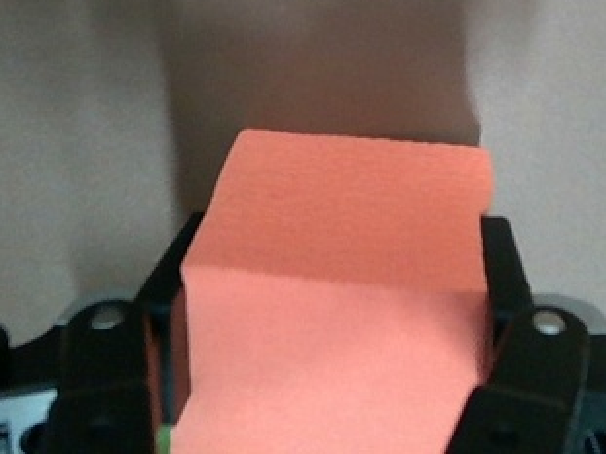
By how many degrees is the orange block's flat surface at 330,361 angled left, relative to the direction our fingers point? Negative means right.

1

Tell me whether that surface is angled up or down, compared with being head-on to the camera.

down

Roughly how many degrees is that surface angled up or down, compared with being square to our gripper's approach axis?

8 degrees down

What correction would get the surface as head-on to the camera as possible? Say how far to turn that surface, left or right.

turn it 7 degrees right

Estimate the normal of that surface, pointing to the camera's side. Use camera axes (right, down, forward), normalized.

x=-0.13, y=0.50, z=-0.86

